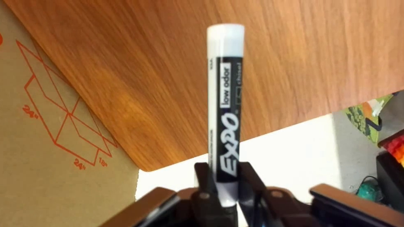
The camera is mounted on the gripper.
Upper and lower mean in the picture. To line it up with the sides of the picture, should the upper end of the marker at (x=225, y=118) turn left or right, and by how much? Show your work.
Ends: upper (x=223, y=23); lower (x=226, y=208)
Result: turn it 1° right

